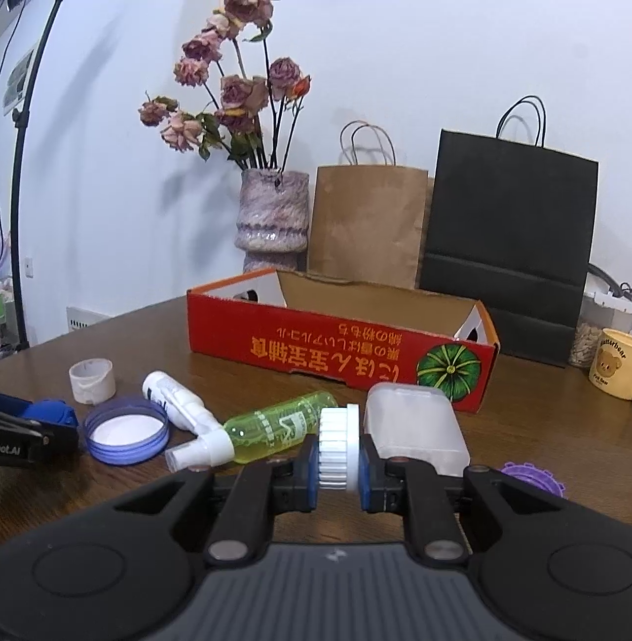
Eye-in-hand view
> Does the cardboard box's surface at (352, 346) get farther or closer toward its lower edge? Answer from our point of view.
farther
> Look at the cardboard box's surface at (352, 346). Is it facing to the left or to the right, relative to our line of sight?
to the left
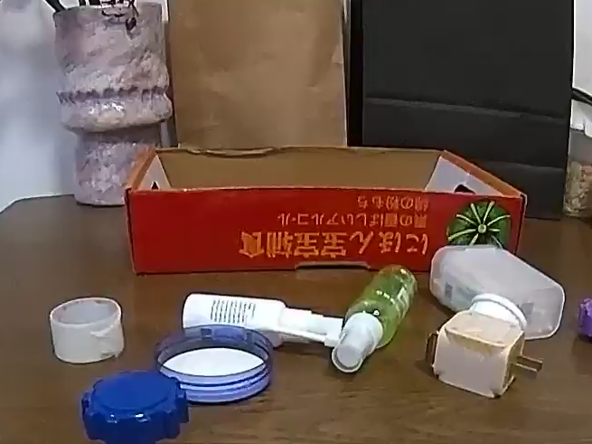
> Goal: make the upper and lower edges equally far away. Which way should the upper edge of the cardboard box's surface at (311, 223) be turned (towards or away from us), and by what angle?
turn it 18 degrees away from us
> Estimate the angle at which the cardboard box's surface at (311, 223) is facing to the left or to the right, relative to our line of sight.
8 degrees to the right
